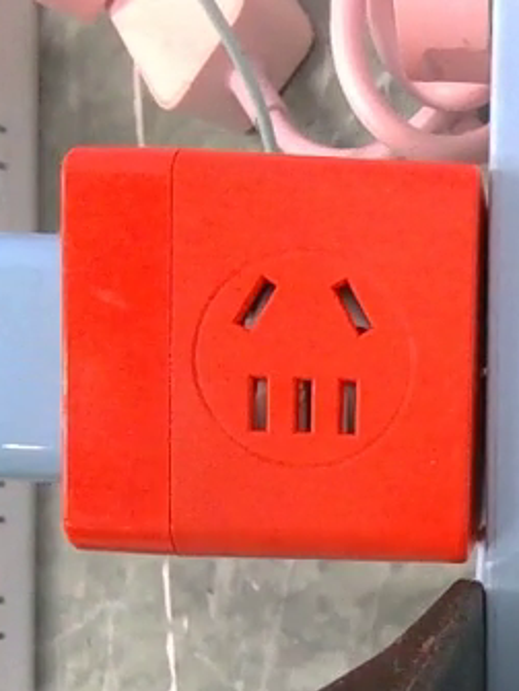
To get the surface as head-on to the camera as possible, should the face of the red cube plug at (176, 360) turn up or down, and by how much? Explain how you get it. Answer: Normal (right, down, forward): [-0.32, -0.02, -0.95]
Result: 0°.
